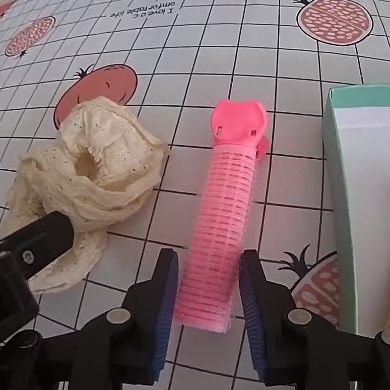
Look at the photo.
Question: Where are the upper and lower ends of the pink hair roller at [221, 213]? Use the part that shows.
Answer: [245, 99] and [195, 327]

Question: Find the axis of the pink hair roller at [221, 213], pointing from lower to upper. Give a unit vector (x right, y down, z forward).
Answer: x=0.23, y=-0.93, z=0.29

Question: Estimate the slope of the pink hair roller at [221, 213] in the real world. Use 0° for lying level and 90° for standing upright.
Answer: 2 degrees.

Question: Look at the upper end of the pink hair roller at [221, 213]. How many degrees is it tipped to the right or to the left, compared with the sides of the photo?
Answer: 12 degrees to the right.

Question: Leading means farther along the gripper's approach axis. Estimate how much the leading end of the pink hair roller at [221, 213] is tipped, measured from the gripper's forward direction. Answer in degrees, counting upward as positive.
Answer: 54

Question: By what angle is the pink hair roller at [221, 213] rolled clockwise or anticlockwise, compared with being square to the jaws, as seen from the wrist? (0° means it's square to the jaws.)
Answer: 16 degrees clockwise.

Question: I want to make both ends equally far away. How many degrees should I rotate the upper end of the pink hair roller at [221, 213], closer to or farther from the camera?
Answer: Turn it 17 degrees closer to the camera.

